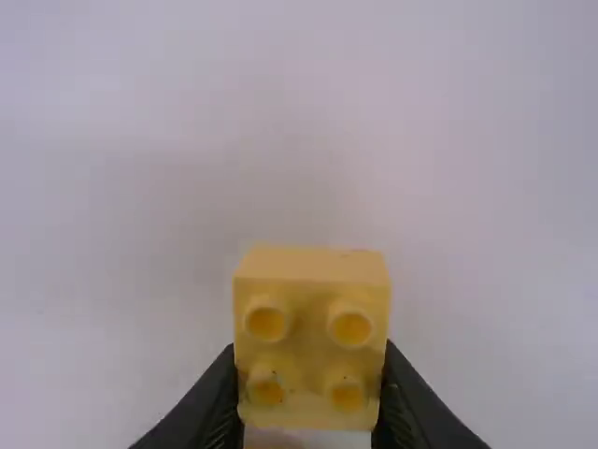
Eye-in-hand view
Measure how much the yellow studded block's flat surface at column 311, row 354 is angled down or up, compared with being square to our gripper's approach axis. 17 degrees up.
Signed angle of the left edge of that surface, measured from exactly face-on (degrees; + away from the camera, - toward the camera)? 1
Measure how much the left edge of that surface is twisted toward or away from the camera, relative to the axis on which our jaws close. 2 degrees away from the camera.
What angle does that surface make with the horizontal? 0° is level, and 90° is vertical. 2 degrees.
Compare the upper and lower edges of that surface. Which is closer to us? The upper edge.
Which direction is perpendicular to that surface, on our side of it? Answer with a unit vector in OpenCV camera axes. (-0.06, 0.14, -0.99)
